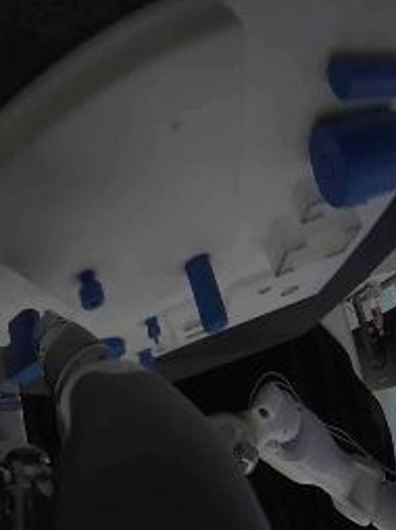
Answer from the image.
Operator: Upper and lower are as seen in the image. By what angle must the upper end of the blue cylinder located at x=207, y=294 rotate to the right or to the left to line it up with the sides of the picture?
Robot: Turn it 18 deg right.
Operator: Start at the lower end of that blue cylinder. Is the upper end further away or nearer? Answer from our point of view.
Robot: Further away.
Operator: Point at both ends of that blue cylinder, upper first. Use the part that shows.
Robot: x=194, y=257 and x=219, y=330
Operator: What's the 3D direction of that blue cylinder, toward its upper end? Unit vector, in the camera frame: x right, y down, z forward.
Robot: [-0.38, -0.87, 0.31]
